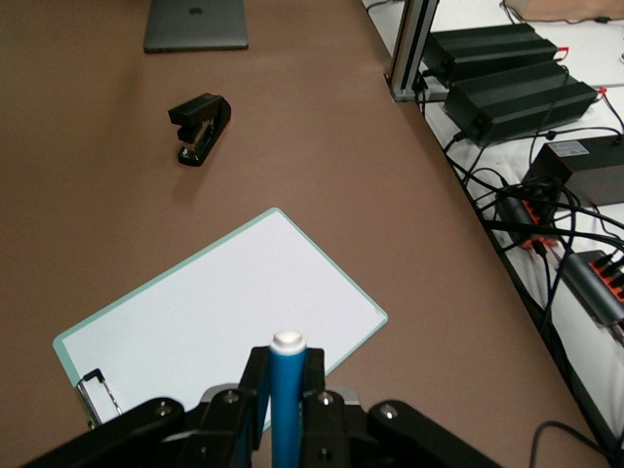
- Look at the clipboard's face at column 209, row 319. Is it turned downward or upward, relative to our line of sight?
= upward
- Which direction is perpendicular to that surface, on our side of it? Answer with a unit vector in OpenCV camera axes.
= [0.05, -0.60, -0.80]
